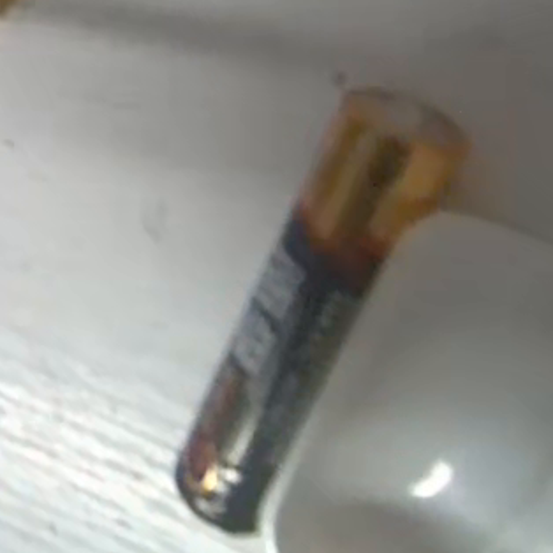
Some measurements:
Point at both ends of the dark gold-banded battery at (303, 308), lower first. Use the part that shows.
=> (197, 516) and (410, 98)
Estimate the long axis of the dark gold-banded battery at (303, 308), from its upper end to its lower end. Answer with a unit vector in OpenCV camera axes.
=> [-0.42, 0.81, 0.42]
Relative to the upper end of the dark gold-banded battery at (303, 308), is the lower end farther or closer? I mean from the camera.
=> farther
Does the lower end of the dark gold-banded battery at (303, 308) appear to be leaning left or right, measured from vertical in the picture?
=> left
